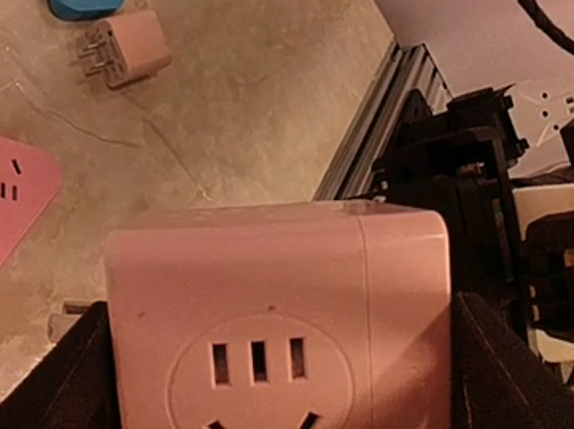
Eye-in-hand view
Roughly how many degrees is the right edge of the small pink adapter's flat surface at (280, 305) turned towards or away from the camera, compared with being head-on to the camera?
away by 8°
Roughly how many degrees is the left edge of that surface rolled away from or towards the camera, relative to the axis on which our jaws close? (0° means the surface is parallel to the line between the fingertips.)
towards by 8°
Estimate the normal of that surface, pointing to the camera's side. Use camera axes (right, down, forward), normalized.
(0.15, 0.05, -0.99)
